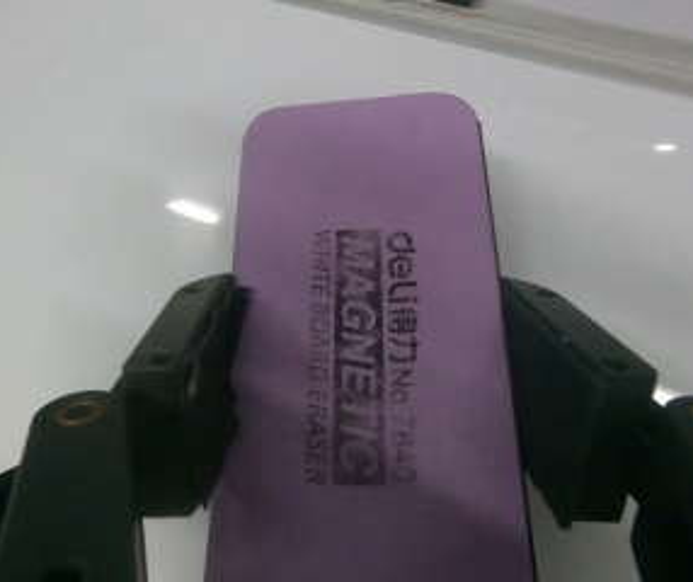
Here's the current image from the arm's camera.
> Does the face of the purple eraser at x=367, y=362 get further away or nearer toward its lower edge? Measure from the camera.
Nearer
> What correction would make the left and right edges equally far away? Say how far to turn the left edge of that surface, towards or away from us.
Turn it towards us by 3 deg
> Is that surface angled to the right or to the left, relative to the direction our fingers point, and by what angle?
Left by 11 deg
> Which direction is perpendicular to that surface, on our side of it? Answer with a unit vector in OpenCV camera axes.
x=-0.09, y=-0.32, z=-0.94
